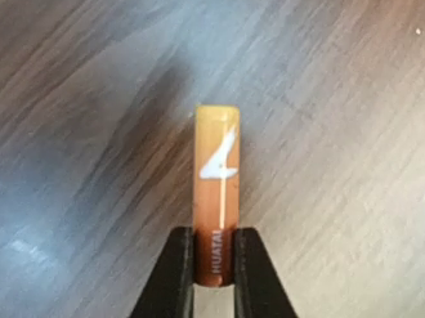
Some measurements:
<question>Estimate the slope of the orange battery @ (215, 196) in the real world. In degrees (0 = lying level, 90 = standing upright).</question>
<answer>0 deg</answer>
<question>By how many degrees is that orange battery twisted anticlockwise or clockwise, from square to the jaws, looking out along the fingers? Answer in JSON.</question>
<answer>{"direction": "clockwise", "degrees": 2}</answer>
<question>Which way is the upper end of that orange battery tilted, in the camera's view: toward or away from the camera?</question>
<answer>toward</answer>
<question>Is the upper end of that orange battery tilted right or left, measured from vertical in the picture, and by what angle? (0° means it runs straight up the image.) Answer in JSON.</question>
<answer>{"direction": "right", "degrees": 2}</answer>
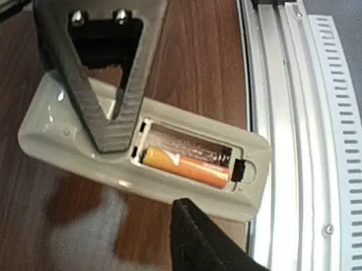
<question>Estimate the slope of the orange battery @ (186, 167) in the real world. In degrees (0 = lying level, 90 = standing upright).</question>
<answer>14 deg</answer>
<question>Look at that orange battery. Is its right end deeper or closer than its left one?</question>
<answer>deeper</answer>
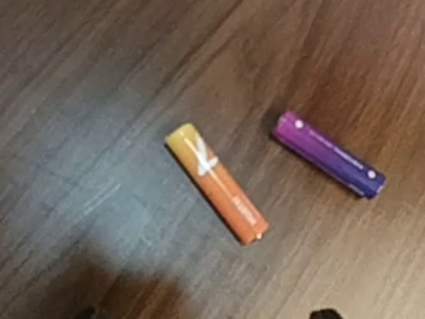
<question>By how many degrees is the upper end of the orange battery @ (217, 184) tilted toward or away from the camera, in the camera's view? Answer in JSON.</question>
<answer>{"direction": "away", "degrees": 1}</answer>
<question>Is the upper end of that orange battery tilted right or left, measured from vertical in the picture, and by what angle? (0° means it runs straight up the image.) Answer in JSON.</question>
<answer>{"direction": "left", "degrees": 37}</answer>
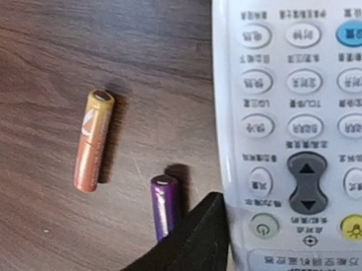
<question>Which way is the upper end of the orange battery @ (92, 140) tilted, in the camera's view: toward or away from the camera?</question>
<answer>toward</answer>
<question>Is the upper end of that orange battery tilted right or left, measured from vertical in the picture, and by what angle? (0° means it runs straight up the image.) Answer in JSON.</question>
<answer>{"direction": "right", "degrees": 12}</answer>
